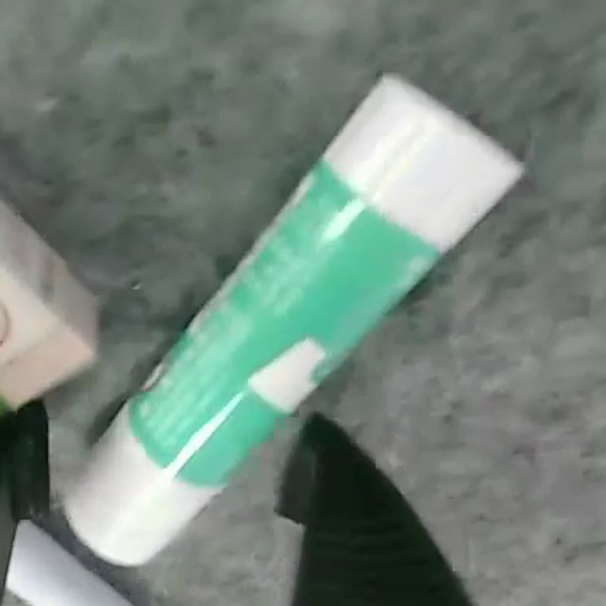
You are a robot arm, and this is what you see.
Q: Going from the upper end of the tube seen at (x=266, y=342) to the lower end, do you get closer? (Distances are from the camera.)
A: no
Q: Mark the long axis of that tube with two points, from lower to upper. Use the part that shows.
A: (x=86, y=546) and (x=463, y=119)
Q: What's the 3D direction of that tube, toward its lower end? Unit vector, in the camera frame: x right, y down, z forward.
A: x=-0.63, y=0.74, z=0.24
